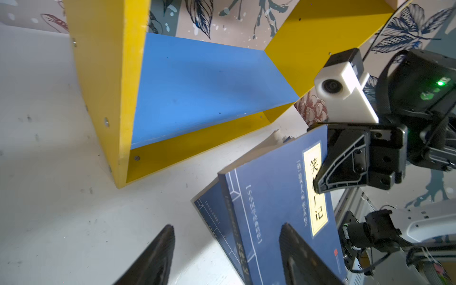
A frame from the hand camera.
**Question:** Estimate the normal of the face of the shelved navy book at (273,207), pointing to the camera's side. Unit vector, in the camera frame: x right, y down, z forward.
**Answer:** [0.54, 0.03, -0.84]

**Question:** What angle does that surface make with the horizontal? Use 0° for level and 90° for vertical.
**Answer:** 31°.

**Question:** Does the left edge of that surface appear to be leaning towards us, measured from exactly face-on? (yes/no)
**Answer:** Yes.

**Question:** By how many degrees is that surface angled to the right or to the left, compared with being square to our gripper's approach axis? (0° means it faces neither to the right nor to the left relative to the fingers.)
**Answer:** Right by 34°.

